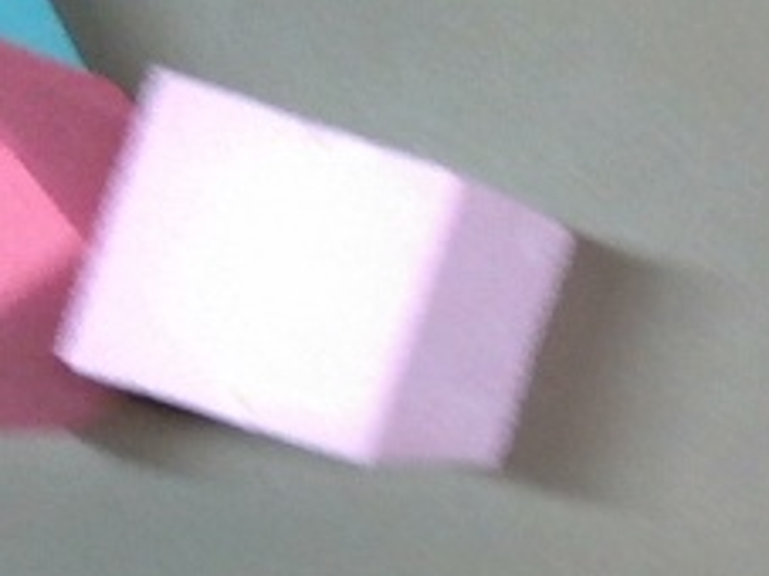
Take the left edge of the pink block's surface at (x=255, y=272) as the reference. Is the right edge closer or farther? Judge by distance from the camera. closer
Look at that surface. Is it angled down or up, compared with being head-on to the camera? up
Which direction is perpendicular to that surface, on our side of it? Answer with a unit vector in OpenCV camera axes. x=-0.42, y=-0.13, z=-0.90
